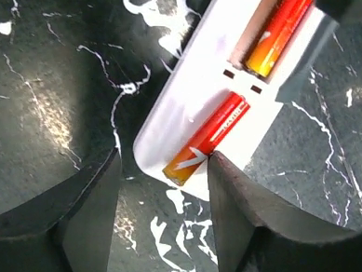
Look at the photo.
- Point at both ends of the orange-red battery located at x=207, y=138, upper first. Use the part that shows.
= x=243, y=97 and x=170, y=179
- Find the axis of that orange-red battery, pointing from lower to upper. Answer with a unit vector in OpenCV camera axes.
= [0.64, -0.73, -0.25]
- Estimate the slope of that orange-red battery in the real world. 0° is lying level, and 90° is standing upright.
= 7 degrees
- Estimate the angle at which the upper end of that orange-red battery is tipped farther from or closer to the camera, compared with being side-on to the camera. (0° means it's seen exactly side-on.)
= 13 degrees closer to the camera
